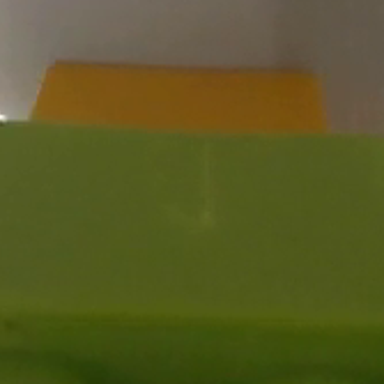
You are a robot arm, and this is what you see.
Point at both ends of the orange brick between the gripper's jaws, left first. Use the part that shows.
<34, 90> and <326, 105>
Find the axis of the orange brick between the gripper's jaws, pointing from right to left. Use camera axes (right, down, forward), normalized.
x=-1.00, y=-0.06, z=0.01
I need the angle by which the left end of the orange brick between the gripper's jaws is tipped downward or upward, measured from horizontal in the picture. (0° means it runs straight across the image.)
3° up
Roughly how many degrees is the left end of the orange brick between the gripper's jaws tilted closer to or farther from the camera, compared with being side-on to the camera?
2° farther
